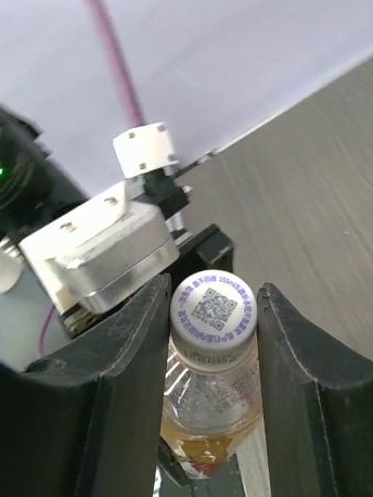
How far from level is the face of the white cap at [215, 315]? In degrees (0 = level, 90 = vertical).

32 degrees.

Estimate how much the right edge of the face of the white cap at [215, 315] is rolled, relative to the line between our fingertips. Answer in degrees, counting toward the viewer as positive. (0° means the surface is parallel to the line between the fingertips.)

-2

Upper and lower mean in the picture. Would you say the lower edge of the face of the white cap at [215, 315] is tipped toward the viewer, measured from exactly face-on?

Yep.

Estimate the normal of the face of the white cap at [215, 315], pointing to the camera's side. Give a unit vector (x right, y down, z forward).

(-0.04, -0.43, -0.90)

